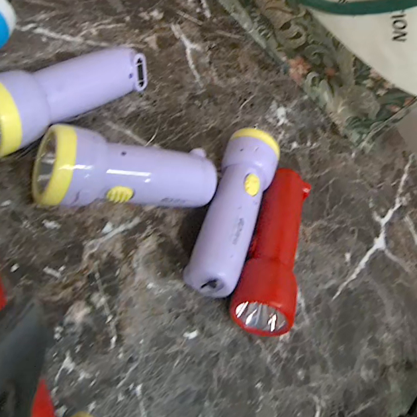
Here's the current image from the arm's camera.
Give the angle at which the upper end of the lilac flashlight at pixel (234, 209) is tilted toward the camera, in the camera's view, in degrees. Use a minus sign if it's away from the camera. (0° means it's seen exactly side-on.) -31
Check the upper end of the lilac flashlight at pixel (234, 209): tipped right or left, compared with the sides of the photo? right
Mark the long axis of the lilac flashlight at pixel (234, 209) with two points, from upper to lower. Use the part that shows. (259, 130) and (207, 296)
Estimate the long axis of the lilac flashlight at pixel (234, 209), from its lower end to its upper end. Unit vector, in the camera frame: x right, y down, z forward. x=0.31, y=-0.82, z=0.49
